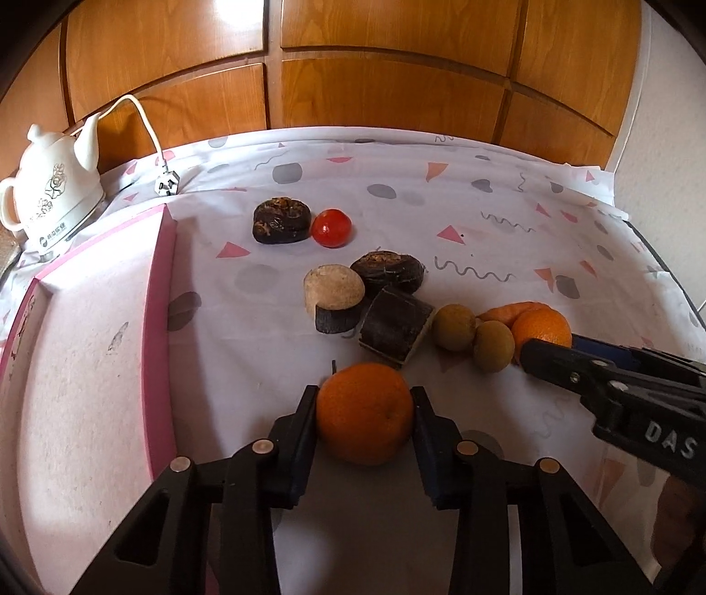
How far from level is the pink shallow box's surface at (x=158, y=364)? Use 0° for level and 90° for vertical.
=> 89°.
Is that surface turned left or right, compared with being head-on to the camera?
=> Right.
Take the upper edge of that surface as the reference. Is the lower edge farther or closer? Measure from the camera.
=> Closer.
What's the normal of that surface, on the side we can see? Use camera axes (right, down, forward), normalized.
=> (0.91, -0.24, 0.34)
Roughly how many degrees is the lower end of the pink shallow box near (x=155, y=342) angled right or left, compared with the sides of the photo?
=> 1° left.
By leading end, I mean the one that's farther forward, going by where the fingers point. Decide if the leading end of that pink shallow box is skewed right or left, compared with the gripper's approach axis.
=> Left.
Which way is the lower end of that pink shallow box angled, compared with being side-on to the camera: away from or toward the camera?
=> Toward.
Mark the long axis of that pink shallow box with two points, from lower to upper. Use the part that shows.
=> (x=167, y=478) and (x=174, y=207)
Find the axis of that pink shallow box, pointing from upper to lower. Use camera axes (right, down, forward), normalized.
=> (0.41, 0.68, -0.61)
